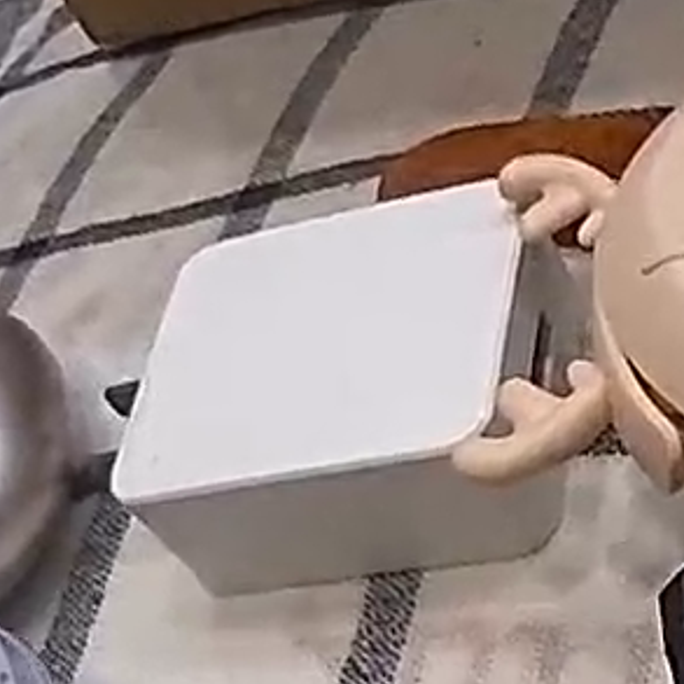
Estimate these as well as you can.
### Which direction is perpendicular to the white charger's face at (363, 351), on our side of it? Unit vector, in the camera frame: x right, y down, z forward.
(-0.45, -0.62, -0.64)

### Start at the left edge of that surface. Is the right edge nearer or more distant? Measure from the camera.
nearer

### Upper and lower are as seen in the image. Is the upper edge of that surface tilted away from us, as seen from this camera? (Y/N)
Y

